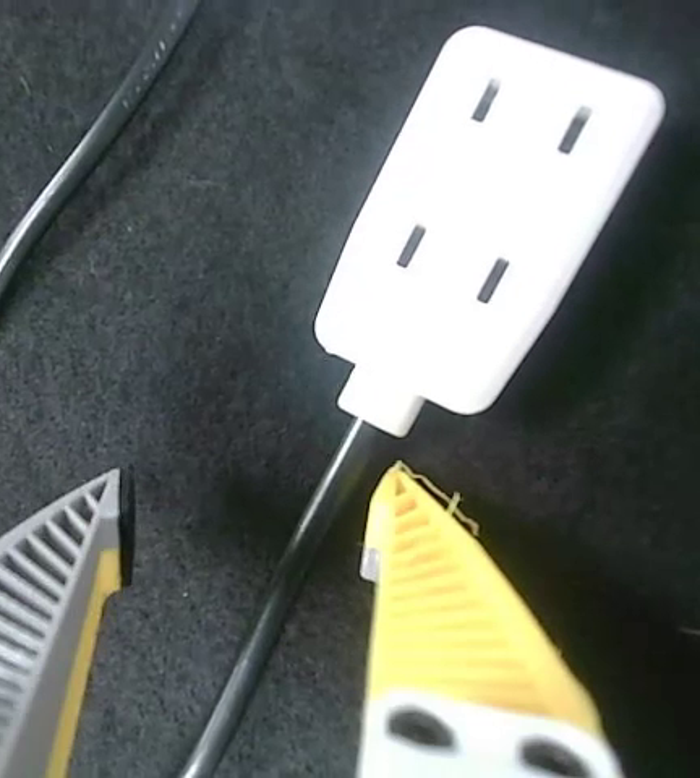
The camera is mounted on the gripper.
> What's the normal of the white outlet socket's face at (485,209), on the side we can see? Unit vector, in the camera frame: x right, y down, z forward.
[-0.14, 0.02, -0.99]
